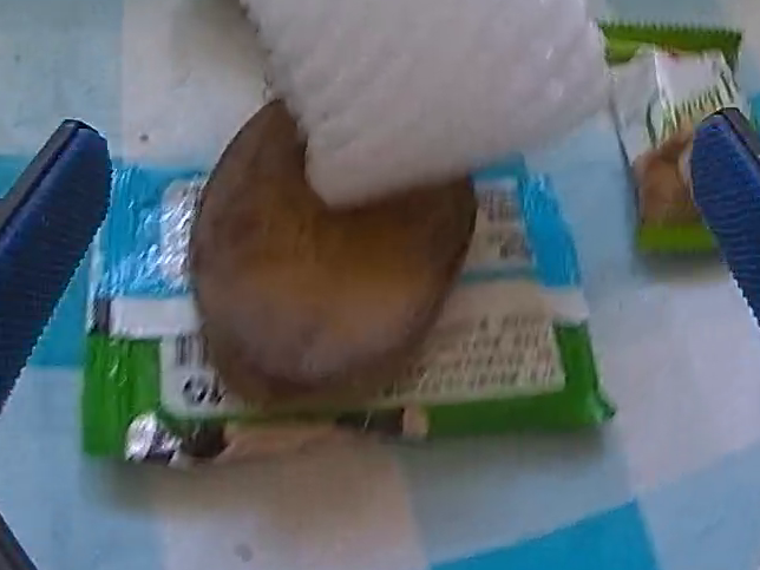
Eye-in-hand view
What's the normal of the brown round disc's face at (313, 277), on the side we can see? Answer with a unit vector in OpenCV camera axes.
[0.16, -0.45, -0.88]

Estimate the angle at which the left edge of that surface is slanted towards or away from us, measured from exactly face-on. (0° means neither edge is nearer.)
towards us by 6°

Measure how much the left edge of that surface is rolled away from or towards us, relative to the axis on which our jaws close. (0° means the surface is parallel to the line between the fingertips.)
towards us by 9°

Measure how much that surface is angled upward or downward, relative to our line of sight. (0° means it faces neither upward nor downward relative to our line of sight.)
upward by 27°

